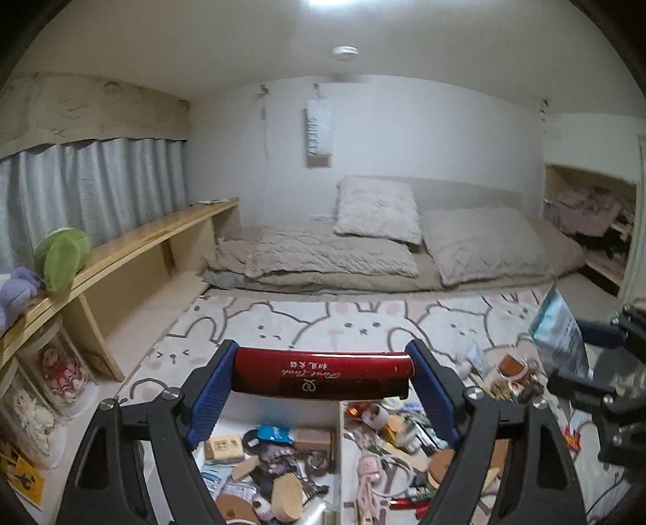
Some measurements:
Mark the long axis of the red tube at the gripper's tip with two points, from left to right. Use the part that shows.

(232, 370) and (413, 374)

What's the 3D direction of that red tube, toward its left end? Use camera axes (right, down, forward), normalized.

(-1.00, -0.01, 0.04)

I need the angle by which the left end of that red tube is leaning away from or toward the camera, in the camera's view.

2° away.

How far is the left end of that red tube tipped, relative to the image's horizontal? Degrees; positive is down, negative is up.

-1

